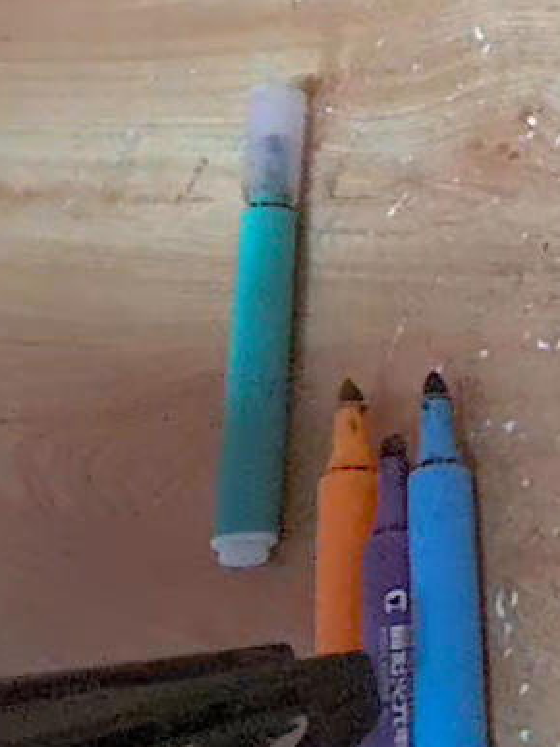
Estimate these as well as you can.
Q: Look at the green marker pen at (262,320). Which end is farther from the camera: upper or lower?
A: the upper end
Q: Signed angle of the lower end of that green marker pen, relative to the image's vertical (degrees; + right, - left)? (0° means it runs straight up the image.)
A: -5
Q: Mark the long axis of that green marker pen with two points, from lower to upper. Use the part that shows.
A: (242,567) and (281,83)
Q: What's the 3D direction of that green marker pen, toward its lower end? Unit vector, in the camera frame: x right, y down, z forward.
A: [-0.03, 0.93, -0.37]
